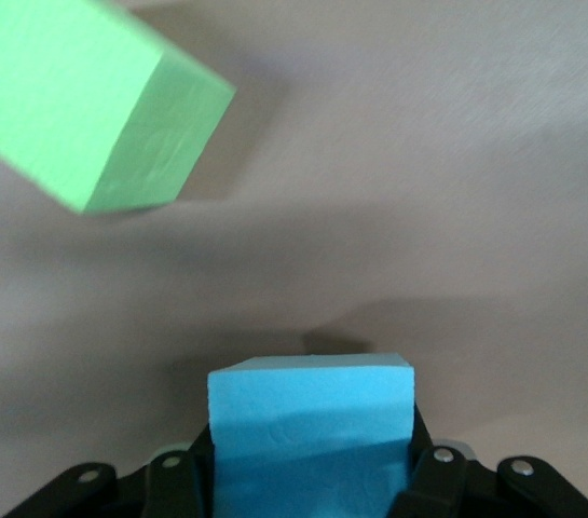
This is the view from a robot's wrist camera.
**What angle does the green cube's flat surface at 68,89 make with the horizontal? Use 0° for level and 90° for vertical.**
5 deg

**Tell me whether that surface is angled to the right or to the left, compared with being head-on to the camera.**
to the left

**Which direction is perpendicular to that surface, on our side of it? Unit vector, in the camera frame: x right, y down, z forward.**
[-0.15, 0.20, -0.97]

